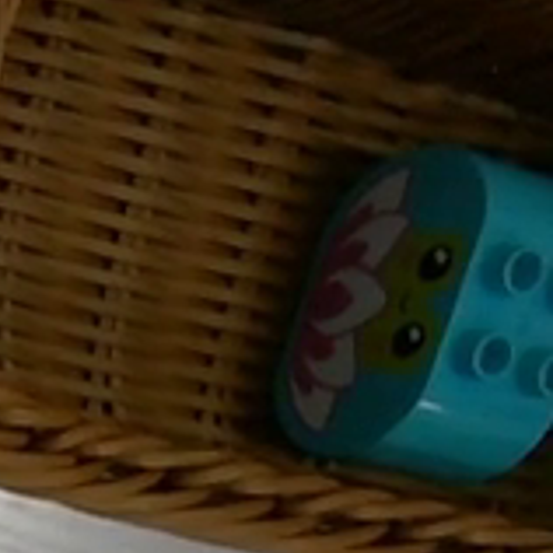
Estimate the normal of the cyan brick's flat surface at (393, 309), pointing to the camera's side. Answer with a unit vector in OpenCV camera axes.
(-0.68, -0.27, -0.68)

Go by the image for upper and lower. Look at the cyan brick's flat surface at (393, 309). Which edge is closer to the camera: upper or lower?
lower

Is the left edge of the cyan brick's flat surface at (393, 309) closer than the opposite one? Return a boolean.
false

